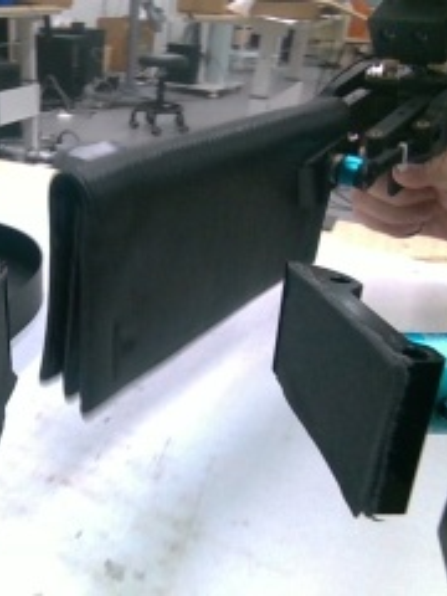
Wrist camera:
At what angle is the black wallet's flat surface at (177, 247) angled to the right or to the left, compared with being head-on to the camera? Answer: To the right by 54°
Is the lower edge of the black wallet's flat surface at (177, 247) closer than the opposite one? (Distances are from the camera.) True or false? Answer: False
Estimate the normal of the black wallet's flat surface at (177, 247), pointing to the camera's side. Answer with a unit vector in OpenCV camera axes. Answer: (0.82, 0.33, -0.47)
